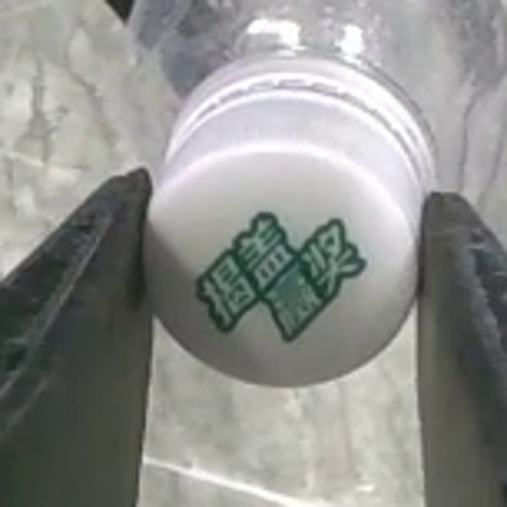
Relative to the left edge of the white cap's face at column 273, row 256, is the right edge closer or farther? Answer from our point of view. Closer.
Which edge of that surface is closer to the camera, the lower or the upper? Upper.
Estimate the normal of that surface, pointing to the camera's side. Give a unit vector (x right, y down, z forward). x=-0.14, y=0.42, z=-0.90
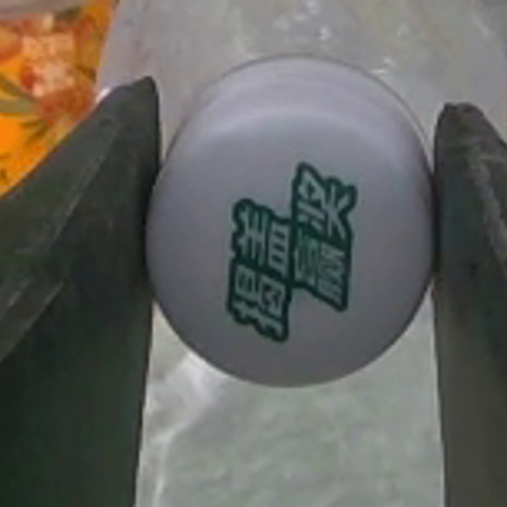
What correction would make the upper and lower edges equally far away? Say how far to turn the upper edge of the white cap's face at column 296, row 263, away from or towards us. Turn it away from us by 20 degrees.
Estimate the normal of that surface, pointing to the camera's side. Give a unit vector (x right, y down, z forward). x=-0.04, y=0.34, z=-0.94
